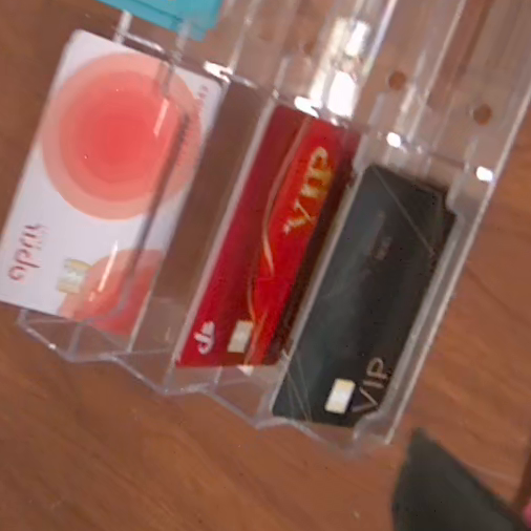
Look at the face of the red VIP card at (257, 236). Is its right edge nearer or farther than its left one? farther
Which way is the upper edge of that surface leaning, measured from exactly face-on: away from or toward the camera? toward the camera
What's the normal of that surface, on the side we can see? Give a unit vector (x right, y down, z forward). [0.71, 0.44, -0.55]
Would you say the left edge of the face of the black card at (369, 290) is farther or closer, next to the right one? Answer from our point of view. closer
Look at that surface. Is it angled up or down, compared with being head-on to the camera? down
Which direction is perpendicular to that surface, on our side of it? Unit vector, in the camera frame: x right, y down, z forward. [0.50, 0.38, -0.78]
